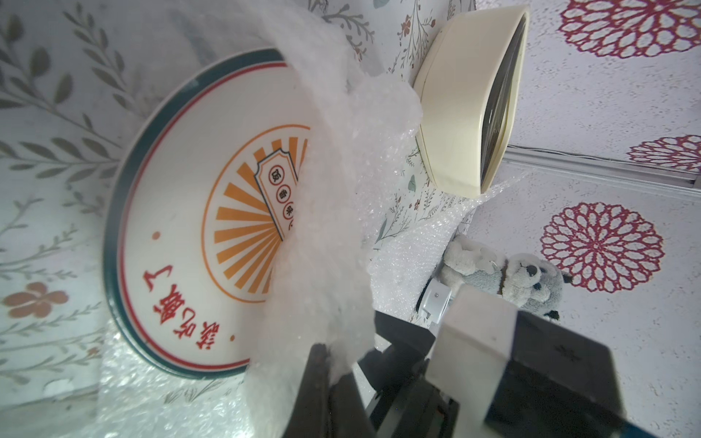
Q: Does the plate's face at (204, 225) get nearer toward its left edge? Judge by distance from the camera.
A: yep
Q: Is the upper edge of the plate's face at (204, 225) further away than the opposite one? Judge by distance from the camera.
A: nope
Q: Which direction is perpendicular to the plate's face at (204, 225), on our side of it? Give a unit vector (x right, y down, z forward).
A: x=0.75, y=0.31, z=-0.58
